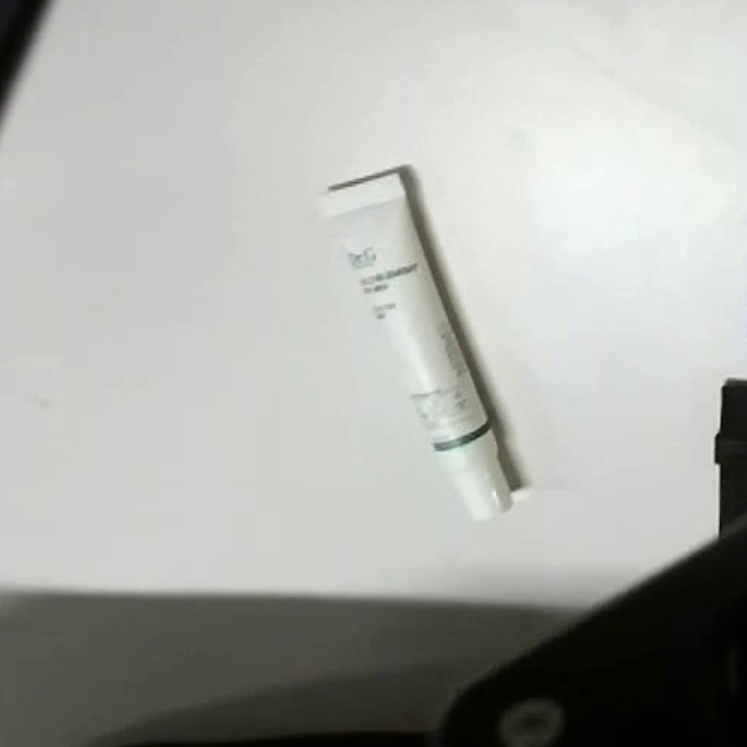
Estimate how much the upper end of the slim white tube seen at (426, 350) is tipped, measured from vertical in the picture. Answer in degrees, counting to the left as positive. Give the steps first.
Ends: upper (353, 181); lower (496, 514)
Result: 23
